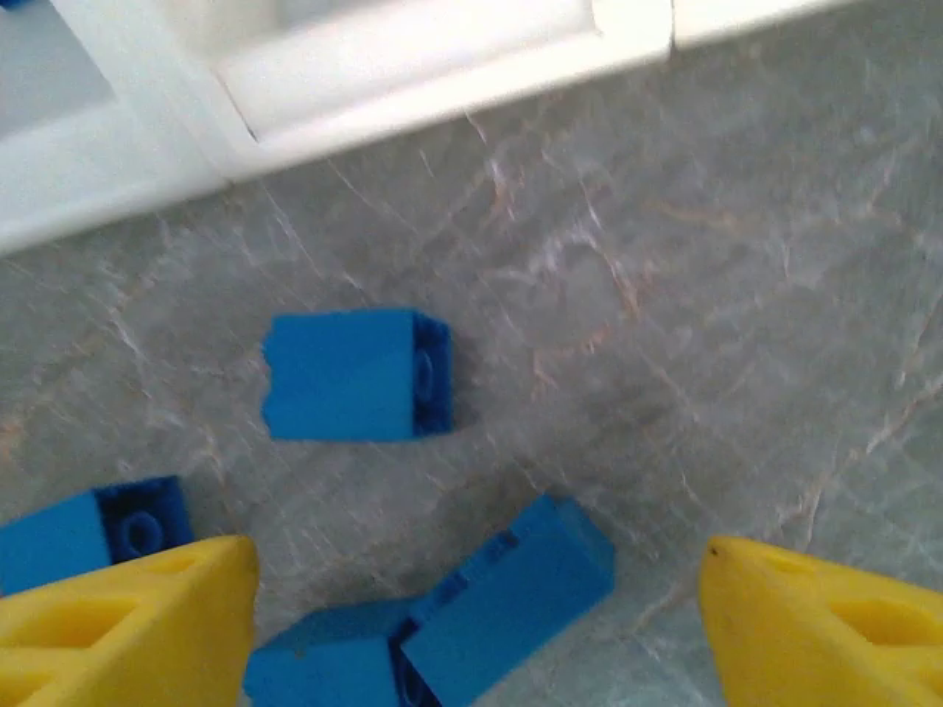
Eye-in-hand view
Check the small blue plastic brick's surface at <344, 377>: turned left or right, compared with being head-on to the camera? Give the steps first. Normal (right, down, forward): x=-0.26, y=-0.09, z=-0.96
Result: Left
